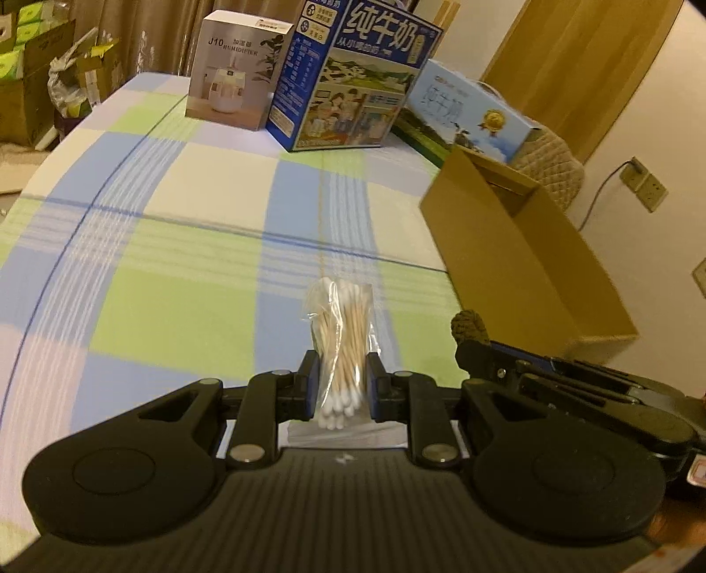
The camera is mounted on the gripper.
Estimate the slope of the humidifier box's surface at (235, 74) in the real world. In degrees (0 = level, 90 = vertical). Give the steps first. Normal (right, down, forward): [0.05, 0.79, -0.61]
Up: [0.38, -0.59, -0.72]
Result: 90°
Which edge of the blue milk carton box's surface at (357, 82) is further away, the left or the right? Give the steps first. Normal (right, down, forward): [0.58, 0.75, -0.32]
Result: right
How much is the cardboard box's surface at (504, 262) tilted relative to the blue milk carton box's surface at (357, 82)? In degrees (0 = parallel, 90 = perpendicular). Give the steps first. Normal (right, down, forward): [-0.93, -0.08, -0.35]
Other normal: [0.58, 0.75, -0.32]
Result: 61°
